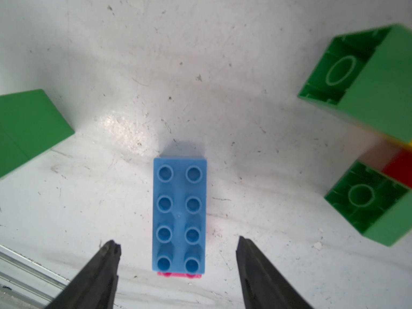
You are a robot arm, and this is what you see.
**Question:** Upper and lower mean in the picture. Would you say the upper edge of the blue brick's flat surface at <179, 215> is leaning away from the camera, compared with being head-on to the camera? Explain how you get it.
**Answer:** Normal (right, down, forward): [0.13, 0.12, -0.98]
Result: No

